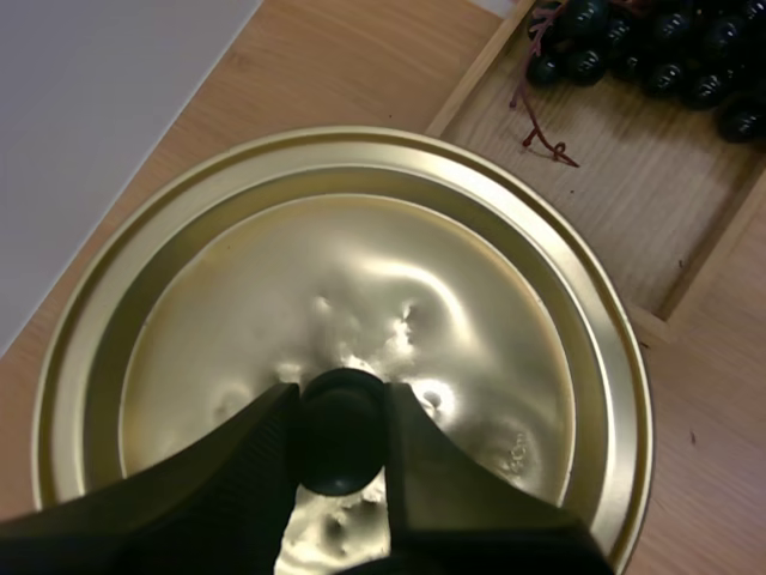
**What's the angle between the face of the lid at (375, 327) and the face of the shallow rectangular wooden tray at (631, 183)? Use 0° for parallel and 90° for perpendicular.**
7°

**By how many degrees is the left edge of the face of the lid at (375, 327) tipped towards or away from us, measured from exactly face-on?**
3° away from us

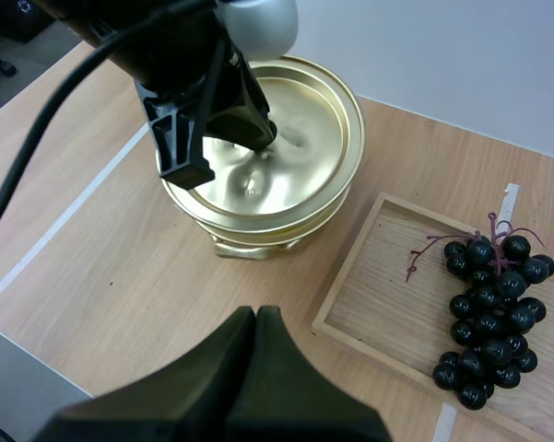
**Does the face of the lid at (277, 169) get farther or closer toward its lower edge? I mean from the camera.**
closer

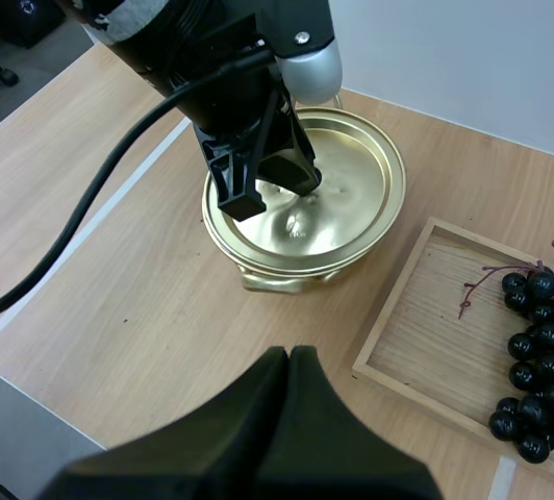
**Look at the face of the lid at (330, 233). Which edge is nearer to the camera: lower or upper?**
the lower edge

